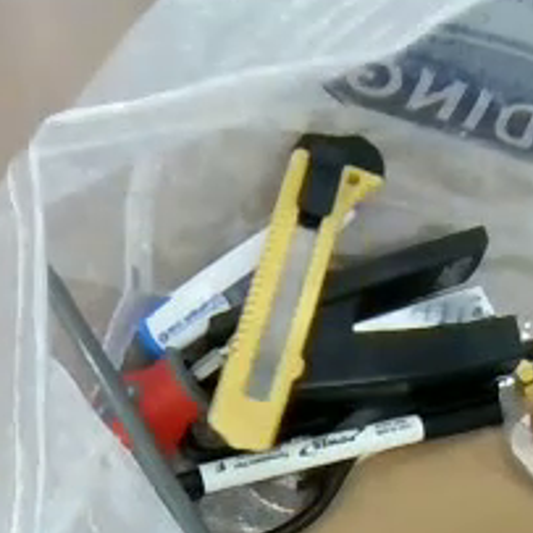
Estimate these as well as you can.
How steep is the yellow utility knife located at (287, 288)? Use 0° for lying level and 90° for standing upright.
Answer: 1 degree
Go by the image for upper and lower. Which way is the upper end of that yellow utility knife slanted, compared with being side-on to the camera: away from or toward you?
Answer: away from me
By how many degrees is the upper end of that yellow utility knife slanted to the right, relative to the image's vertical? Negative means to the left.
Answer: 18
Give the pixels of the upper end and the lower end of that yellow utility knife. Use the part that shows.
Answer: (337, 129) and (236, 448)
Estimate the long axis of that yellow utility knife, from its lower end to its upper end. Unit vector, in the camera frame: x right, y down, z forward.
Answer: [0.30, -0.90, 0.31]
